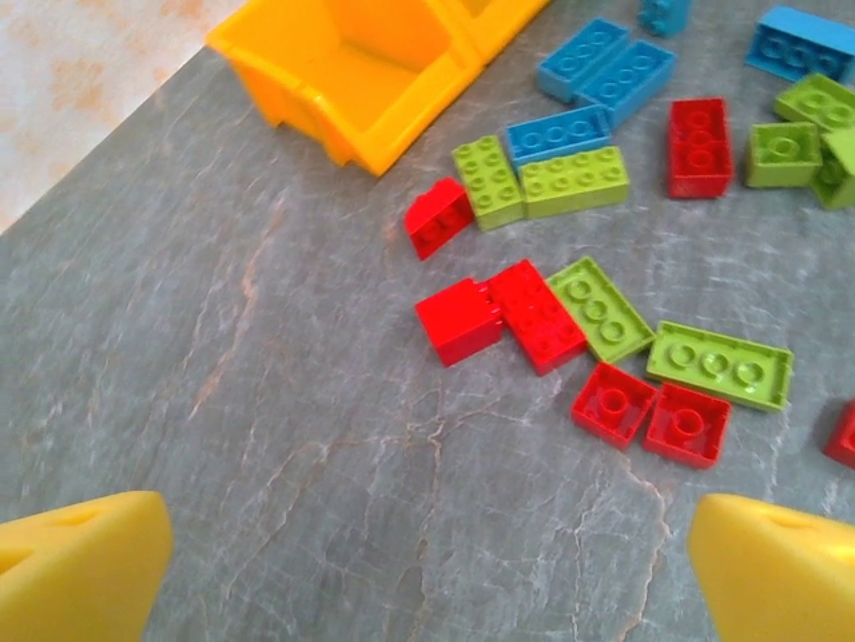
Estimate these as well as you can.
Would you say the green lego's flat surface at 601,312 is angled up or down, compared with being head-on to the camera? up
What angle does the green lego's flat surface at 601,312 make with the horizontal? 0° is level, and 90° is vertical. 1 degree
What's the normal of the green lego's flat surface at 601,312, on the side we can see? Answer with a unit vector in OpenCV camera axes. [-0.23, -0.46, -0.86]
